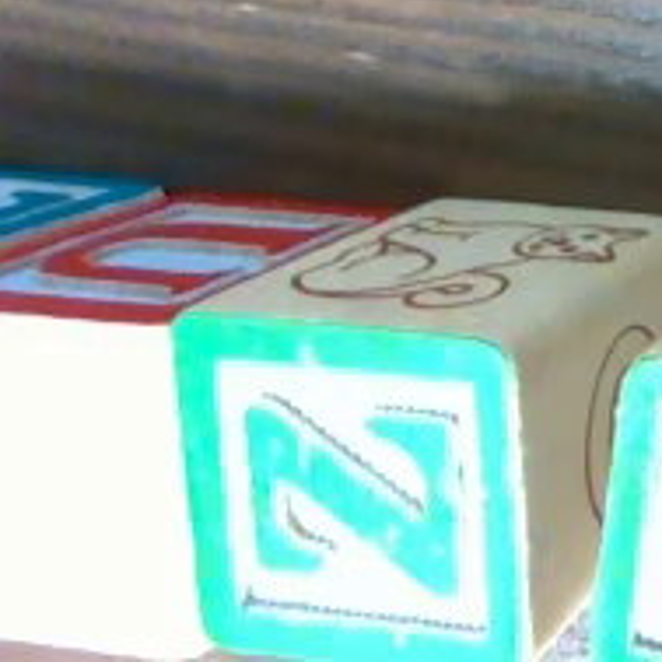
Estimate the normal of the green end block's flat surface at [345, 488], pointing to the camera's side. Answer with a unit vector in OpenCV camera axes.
x=-0.63, y=0.32, z=-0.71
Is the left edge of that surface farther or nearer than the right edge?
Farther
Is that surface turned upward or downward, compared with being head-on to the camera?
Down
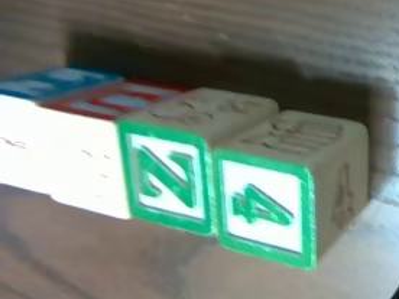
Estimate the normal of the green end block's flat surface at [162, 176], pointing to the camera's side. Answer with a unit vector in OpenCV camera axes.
x=-0.67, y=0.34, z=-0.66
